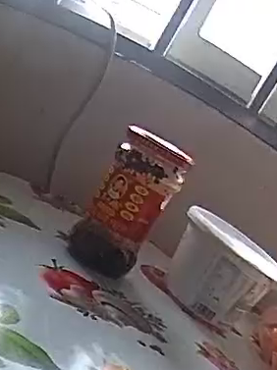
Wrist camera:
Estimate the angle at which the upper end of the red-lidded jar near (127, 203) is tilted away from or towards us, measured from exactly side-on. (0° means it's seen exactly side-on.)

towards by 12 degrees

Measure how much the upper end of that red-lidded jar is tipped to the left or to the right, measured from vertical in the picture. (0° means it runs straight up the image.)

right by 29 degrees

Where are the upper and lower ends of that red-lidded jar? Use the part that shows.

(162, 139) and (91, 269)

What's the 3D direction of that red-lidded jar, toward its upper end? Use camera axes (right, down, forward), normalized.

[0.48, -0.86, -0.16]

